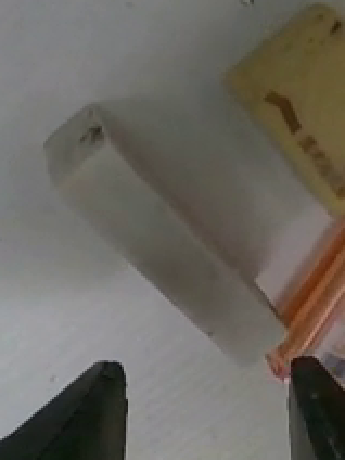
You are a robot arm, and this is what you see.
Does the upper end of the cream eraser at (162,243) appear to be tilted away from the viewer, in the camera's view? no
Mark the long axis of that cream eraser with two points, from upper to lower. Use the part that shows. (54,132) and (268,351)
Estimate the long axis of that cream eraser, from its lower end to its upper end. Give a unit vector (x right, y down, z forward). (-0.60, -0.63, -0.50)
